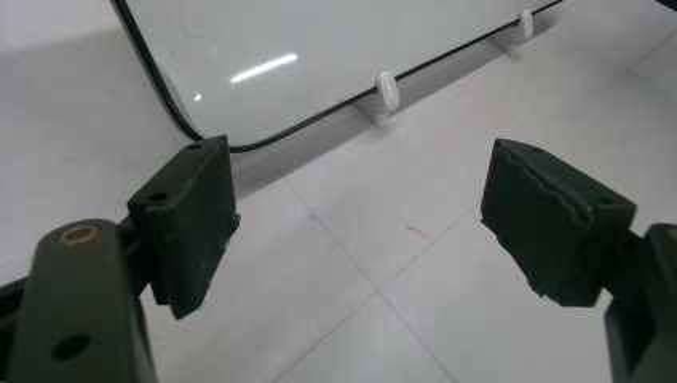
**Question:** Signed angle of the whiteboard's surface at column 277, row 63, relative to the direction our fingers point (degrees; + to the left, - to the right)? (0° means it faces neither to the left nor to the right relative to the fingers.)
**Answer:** -38

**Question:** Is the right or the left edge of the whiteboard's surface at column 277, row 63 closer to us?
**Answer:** The left edge

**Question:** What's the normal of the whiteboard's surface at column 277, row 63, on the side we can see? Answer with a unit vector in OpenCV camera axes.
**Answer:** [0.62, 0.23, -0.75]

